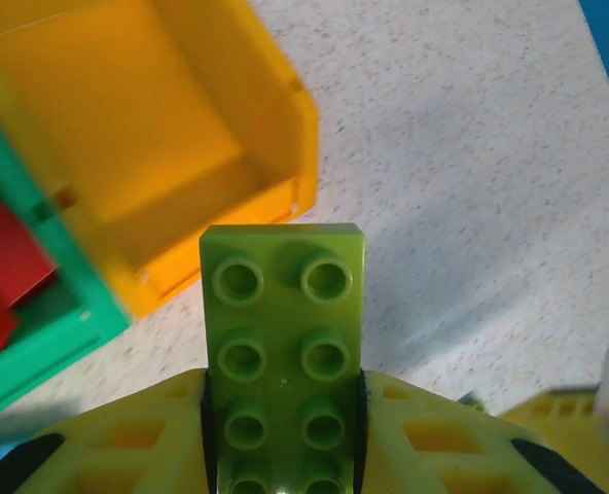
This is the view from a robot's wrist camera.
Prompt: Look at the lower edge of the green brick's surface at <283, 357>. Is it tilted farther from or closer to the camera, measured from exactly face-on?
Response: Farther

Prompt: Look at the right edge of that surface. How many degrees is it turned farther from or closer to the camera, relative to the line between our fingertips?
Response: 1° farther

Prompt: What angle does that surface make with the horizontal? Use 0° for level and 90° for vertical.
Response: 26°

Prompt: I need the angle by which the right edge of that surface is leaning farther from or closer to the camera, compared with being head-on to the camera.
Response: 0°

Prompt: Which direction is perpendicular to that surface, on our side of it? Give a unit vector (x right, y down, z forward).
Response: [0.05, 0.20, -0.98]

